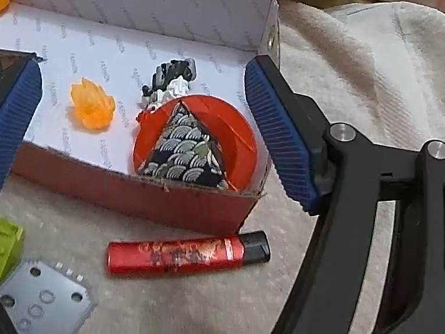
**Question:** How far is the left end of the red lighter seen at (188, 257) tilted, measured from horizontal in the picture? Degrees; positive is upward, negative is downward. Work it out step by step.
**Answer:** Ends: left (106, 260); right (269, 245)
Result: -6

